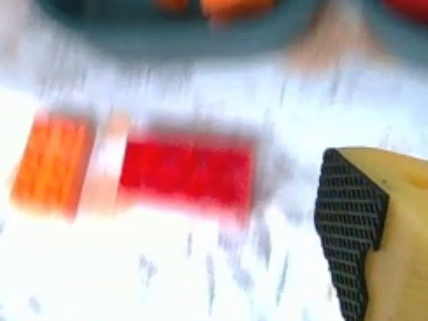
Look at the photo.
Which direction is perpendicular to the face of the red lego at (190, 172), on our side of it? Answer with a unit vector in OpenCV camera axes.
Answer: (-0.13, -0.23, -0.96)
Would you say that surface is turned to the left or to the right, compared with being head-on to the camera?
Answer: left
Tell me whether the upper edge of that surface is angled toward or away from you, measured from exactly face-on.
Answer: away
